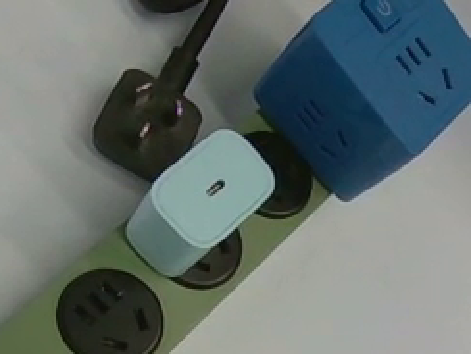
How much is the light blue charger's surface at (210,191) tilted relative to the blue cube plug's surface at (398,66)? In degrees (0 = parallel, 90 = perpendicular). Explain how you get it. Normal (right, down, forward): (0.30, -0.32, -0.90)
Other normal: (0.30, -0.31, -0.90)
Result: 1 degree
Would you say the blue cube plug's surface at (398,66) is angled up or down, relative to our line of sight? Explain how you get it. Normal (right, down, forward): (0.30, -0.31, -0.90)
Result: up
